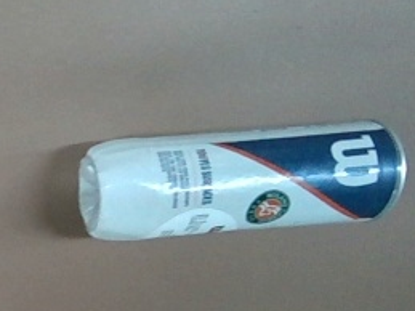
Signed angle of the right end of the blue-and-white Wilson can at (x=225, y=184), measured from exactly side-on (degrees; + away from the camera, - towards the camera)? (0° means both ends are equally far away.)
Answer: 27
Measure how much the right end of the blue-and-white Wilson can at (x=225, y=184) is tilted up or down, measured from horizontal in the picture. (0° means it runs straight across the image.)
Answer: Up by 6°
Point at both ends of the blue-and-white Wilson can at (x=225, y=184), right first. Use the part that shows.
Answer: (x=404, y=165) and (x=79, y=199)
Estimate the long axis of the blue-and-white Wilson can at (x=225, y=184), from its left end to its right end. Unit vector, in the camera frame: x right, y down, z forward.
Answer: (0.91, -0.07, 0.41)
